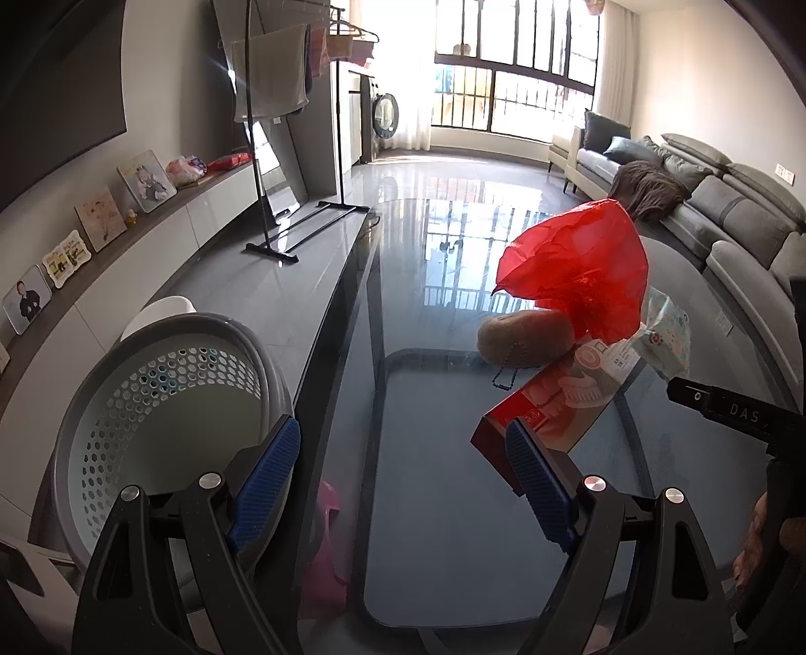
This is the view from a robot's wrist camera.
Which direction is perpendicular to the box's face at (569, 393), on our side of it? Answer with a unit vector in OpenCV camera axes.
[0.03, -0.72, -0.69]
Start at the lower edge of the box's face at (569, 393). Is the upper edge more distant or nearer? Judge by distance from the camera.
More distant.
